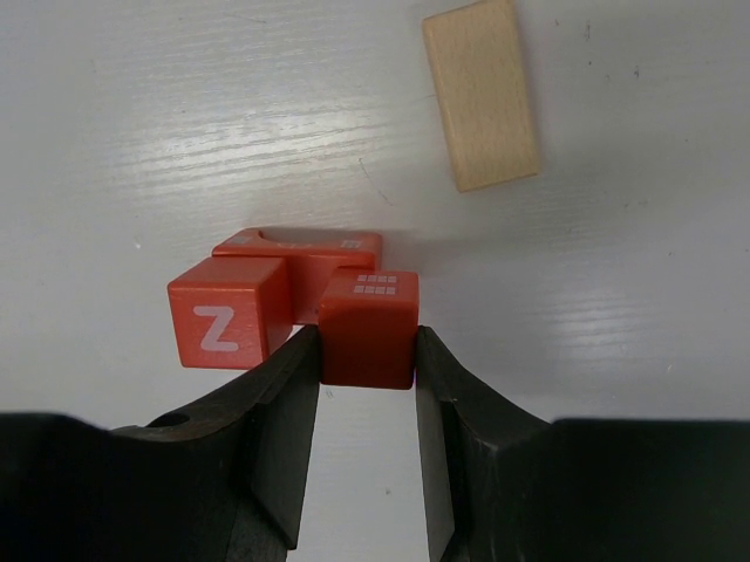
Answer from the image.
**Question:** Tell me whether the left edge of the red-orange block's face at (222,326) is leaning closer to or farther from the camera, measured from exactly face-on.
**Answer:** Farther

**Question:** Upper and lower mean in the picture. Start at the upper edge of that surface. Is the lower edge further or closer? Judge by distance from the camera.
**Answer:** Further

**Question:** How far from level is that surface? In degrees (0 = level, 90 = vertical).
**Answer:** 1°

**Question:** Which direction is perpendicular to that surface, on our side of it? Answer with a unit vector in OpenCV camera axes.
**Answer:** [-0.11, 0.31, -0.94]

